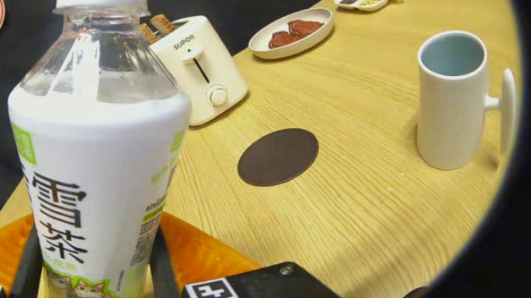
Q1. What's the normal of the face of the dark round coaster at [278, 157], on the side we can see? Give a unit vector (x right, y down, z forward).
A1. (-0.26, -0.73, -0.64)

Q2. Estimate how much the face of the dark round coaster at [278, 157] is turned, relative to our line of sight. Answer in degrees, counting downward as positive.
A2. -46

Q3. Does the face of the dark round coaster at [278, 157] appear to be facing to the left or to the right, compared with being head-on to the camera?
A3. Left.

